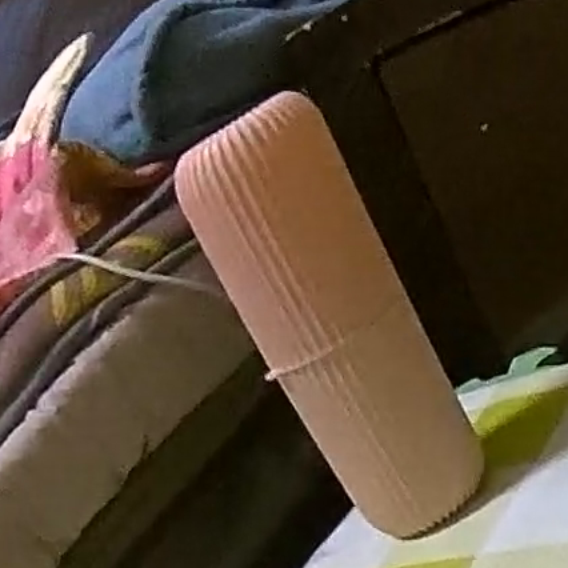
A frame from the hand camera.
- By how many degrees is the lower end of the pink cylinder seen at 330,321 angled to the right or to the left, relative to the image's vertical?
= 28° to the right
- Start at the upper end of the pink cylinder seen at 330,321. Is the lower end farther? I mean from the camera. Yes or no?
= Yes
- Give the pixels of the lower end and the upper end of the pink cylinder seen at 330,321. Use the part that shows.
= 444,521 and 229,122
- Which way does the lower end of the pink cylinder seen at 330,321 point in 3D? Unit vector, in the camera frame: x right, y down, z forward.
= (0.51, 0.84, 0.17)
